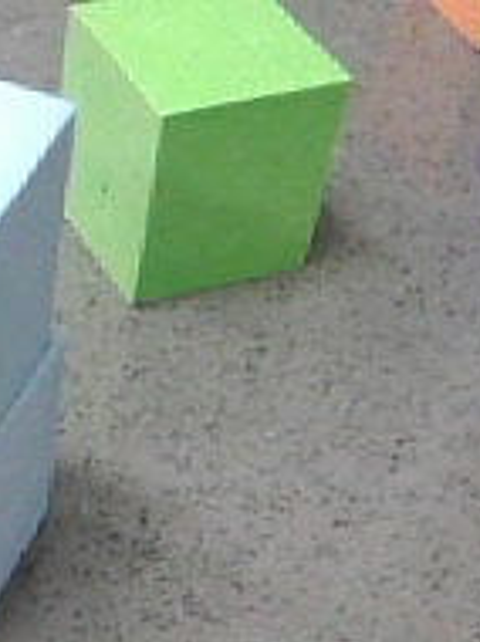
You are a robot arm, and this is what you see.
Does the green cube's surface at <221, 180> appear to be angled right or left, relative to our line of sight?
Right.

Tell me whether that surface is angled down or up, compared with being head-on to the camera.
Down.

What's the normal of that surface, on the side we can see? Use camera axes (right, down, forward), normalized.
x=0.48, y=0.59, z=-0.65

